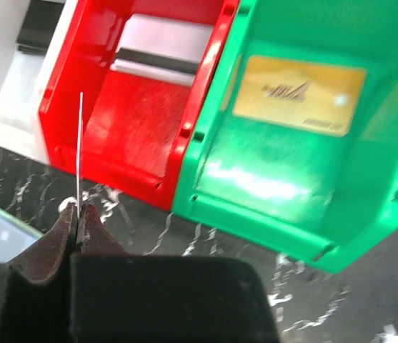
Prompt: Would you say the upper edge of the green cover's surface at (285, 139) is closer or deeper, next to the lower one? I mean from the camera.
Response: Deeper.

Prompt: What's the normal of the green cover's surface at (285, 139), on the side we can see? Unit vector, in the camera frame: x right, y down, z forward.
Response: [-0.04, -0.08, -1.00]

